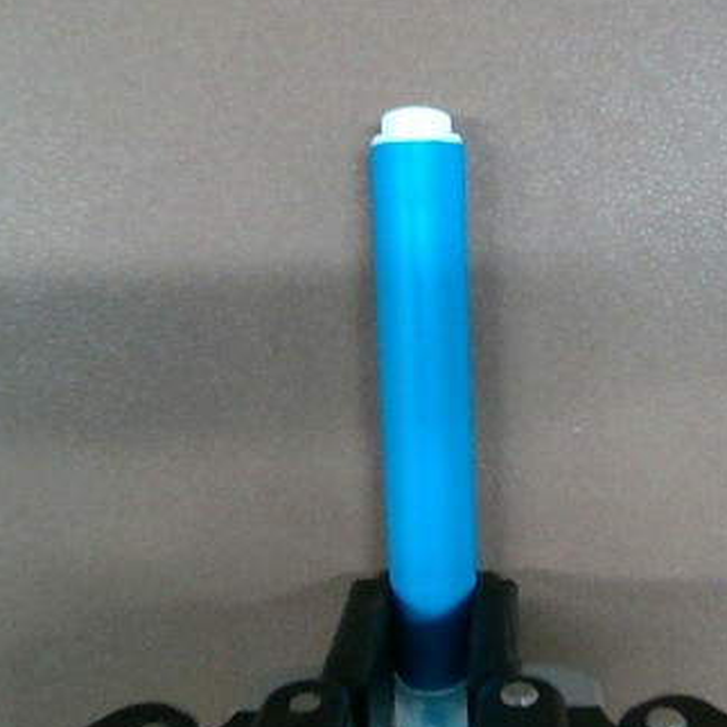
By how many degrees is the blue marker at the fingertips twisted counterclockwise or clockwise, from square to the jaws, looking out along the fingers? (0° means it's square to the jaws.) 2° CCW
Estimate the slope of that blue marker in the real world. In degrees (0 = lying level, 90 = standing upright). 2°
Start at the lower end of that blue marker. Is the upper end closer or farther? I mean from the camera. Closer
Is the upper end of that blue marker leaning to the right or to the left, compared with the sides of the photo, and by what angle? 3° left
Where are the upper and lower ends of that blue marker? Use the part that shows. (411,107) and (440,689)
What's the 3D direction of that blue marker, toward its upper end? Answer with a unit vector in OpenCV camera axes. x=-0.06, y=-0.98, z=-0.16
